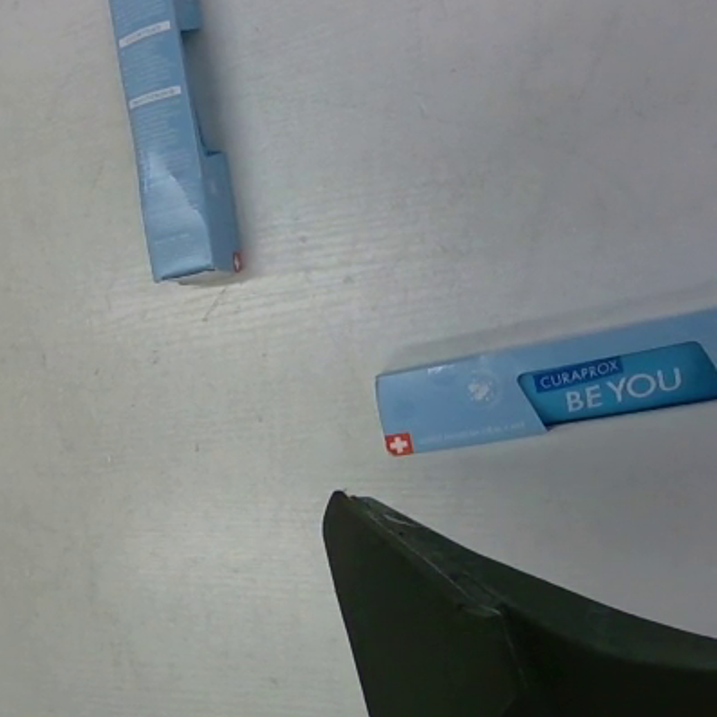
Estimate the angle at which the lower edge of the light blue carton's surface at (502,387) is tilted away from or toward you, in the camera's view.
Away by 5°
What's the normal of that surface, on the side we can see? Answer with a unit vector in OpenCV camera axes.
(-0.14, 0.04, -0.99)
